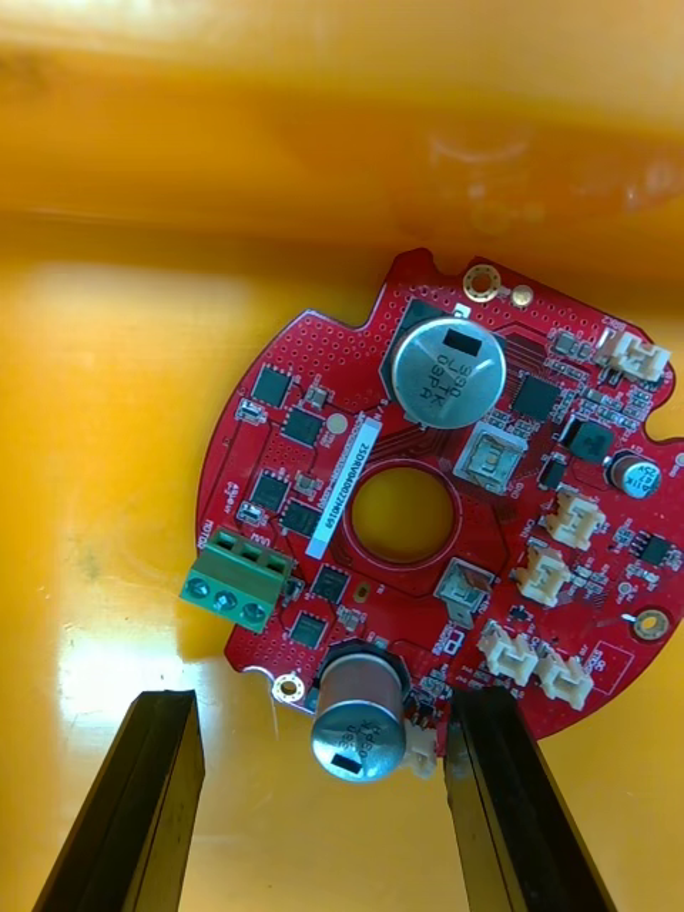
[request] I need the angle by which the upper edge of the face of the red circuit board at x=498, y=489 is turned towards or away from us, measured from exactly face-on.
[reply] 17° towards
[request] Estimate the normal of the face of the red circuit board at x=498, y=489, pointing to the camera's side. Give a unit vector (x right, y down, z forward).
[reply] x=0.02, y=0.22, z=-0.98
